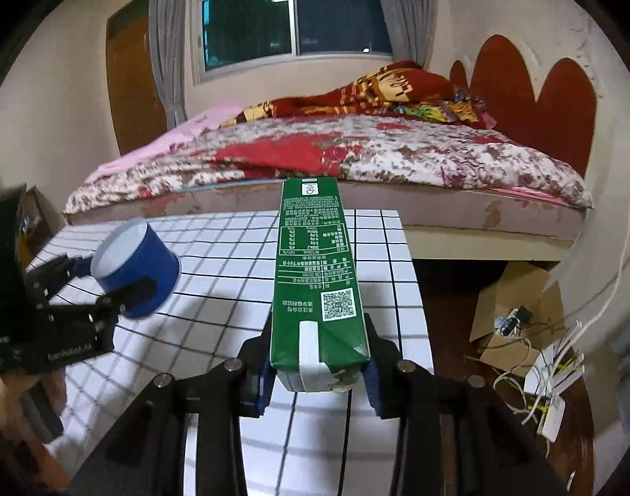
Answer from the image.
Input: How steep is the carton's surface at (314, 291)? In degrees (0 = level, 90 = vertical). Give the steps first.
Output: Normal (right, down, forward): [-0.03, -0.68, -0.74]
Up: [-0.09, -0.79, -0.60]
Result: 11 degrees
